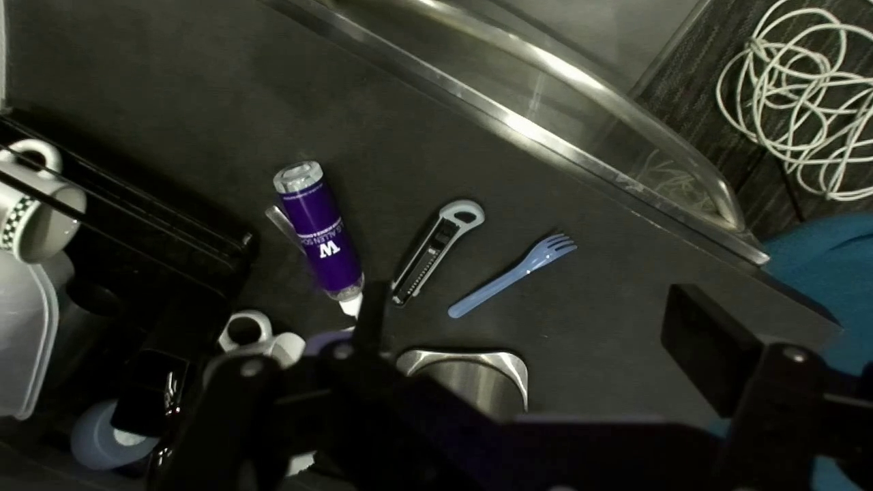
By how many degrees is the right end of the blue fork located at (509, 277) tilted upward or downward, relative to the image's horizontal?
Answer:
Up by 33 deg
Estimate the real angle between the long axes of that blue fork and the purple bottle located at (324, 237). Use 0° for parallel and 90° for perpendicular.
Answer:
61 deg
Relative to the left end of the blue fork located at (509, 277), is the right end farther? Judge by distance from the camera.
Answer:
No
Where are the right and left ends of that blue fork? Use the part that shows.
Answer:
(570, 237) and (450, 316)
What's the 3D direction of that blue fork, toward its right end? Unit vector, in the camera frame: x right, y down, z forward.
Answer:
(0.72, -0.54, -0.44)
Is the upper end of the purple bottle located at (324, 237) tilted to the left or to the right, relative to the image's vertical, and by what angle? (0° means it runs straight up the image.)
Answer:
Left by 24 deg
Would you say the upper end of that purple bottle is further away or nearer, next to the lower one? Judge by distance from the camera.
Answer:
Nearer
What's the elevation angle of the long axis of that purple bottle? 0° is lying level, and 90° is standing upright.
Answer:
1 deg
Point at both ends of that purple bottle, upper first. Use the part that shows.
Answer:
(292, 164) and (356, 308)
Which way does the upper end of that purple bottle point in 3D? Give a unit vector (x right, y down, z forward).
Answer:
(-0.25, -0.82, -0.51)
